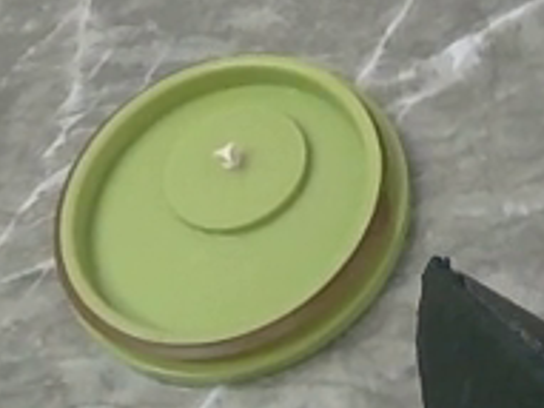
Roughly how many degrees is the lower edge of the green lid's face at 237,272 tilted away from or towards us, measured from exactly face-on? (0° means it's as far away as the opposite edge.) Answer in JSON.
{"direction": "towards", "degrees": 30}
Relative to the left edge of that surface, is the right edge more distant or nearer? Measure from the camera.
Nearer
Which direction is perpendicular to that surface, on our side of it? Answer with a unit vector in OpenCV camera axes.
(-0.36, -0.51, -0.78)
